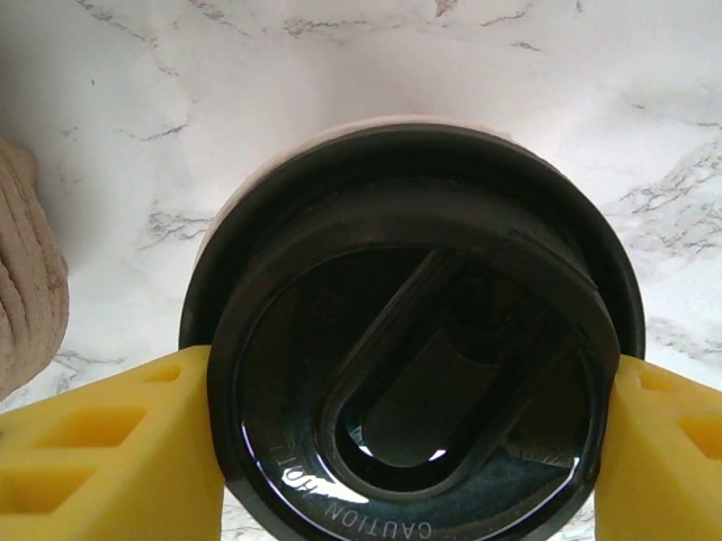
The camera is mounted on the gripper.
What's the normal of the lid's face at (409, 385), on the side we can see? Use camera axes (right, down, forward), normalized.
(-0.11, 0.34, -0.94)
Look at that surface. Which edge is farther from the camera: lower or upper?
Lower.
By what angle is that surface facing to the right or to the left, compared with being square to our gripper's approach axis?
Left by 1 degree.
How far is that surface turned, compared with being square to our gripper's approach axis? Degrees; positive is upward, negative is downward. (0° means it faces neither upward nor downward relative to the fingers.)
15
